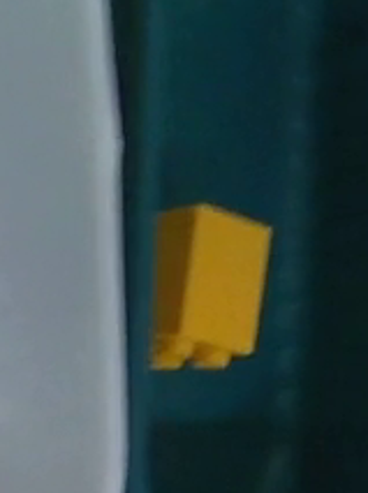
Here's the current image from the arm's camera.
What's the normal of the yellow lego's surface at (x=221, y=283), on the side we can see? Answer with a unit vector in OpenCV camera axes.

x=0.76, y=-0.09, z=-0.65

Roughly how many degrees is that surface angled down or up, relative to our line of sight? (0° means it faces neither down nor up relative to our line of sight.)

5 degrees up.

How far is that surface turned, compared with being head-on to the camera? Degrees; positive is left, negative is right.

-51

